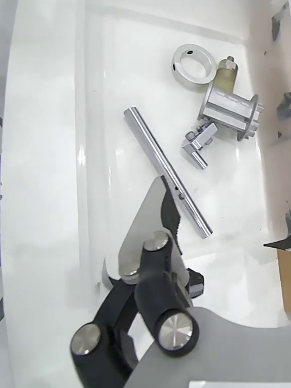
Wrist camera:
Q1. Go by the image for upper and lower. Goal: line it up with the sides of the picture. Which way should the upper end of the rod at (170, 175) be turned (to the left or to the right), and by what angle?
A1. turn it right by 33°

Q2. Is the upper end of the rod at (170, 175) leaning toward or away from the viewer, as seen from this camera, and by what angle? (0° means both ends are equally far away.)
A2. away by 2°

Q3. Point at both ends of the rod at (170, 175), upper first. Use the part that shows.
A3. (127, 108) and (209, 236)

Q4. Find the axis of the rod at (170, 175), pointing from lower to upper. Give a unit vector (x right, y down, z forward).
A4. [-0.52, -0.86, 0.02]

